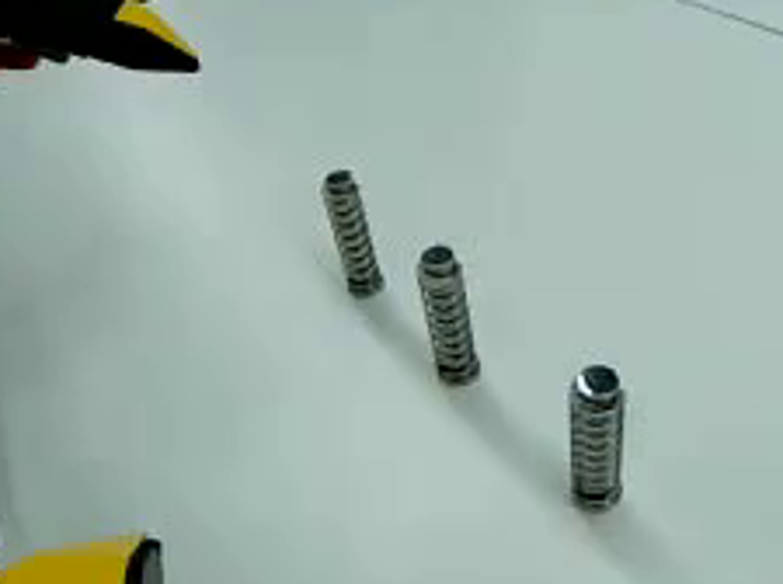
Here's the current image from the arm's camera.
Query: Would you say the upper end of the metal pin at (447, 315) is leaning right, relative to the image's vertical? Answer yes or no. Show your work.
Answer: Ends: upper (434, 247); lower (461, 384)
Result: No
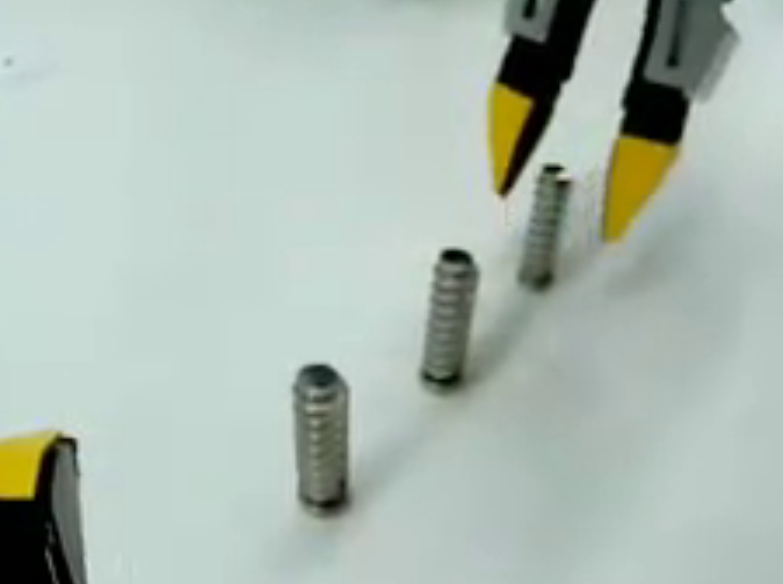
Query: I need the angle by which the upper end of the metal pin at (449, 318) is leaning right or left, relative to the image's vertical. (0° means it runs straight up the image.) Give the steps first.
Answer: Ends: upper (458, 249); lower (440, 388)
Result: 8° right
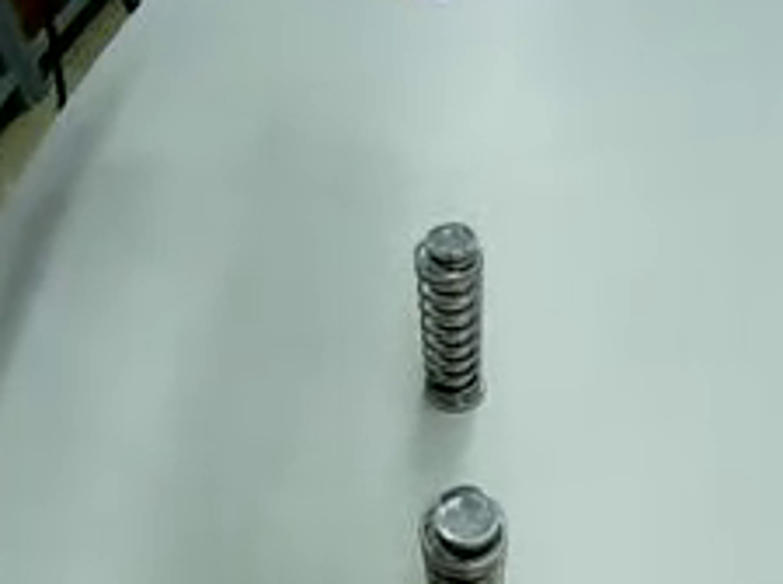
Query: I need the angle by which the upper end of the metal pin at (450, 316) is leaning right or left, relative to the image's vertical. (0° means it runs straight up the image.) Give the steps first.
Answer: Ends: upper (448, 224); lower (452, 409)
Result: 1° left
